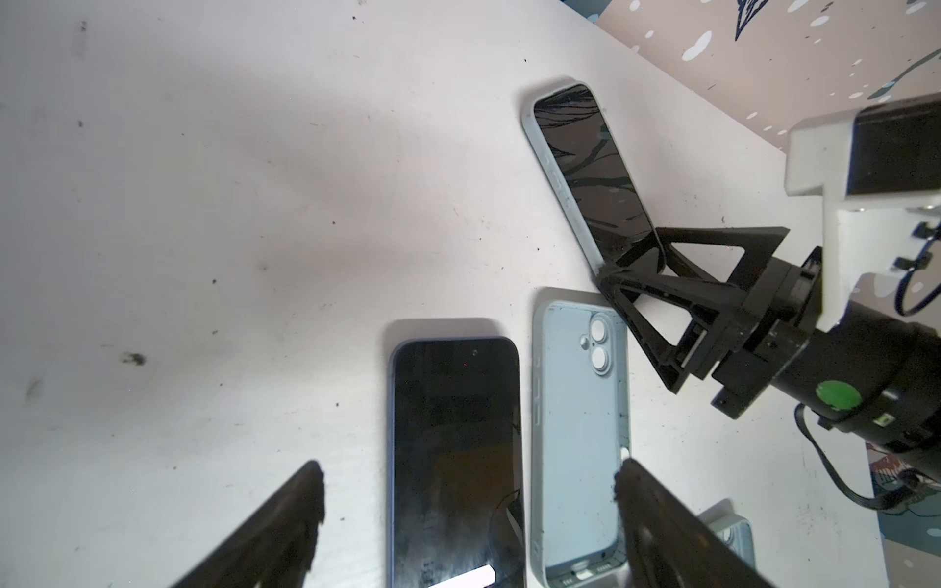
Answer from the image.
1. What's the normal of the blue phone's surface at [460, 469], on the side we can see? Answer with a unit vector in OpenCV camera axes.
x=0.50, y=-0.09, z=-0.86
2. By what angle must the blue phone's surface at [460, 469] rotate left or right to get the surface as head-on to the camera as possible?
turn it left by 30 degrees
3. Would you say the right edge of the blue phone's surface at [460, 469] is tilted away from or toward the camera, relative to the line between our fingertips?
away
